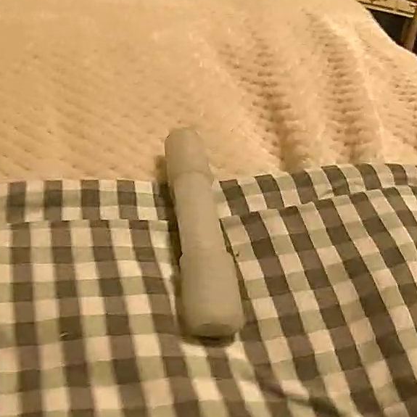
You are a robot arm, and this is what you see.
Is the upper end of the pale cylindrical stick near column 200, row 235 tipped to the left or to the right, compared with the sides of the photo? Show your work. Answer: Ends: upper column 183, row 127; lower column 216, row 344
Result: to the left
